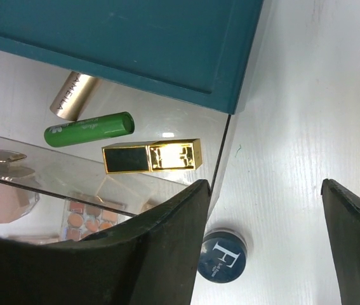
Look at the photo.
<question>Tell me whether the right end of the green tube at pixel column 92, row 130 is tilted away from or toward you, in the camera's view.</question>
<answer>toward me</answer>
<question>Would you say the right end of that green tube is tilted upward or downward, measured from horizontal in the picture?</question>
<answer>upward</answer>
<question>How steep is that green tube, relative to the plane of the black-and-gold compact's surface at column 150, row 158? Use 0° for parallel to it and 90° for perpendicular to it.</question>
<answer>2 degrees</answer>
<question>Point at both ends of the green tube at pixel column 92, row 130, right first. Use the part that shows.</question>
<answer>column 133, row 122 and column 45, row 139</answer>
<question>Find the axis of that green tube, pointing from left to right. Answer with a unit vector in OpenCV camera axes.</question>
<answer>x=0.92, y=-0.18, z=-0.34</answer>
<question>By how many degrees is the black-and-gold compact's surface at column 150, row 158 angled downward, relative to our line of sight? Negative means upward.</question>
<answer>8</answer>
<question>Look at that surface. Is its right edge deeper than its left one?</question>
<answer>no</answer>
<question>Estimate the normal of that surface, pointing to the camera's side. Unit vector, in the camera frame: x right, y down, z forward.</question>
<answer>x=-0.29, y=0.11, z=-0.95</answer>
